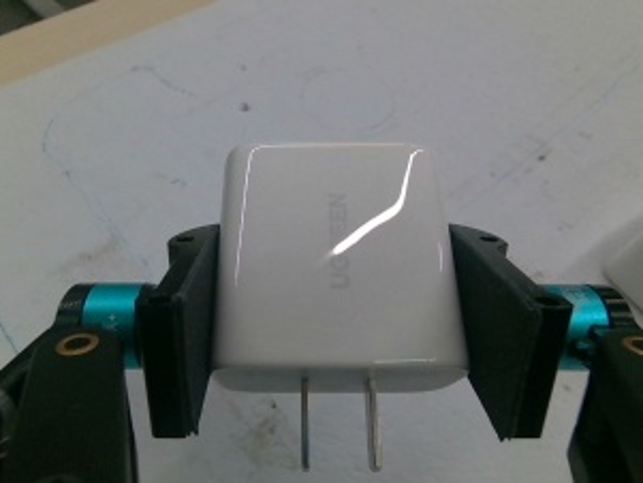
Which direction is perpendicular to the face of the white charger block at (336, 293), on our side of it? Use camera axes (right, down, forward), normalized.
[0.03, -0.44, -0.90]
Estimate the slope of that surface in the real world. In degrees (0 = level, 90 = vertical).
9 degrees.
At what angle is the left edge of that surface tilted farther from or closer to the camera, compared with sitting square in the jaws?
2 degrees farther from the camera.
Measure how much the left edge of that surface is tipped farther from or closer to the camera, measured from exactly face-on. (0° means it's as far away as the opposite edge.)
4 degrees closer to the camera.
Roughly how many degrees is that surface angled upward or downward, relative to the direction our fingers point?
42 degrees upward.
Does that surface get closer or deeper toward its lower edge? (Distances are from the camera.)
Closer.
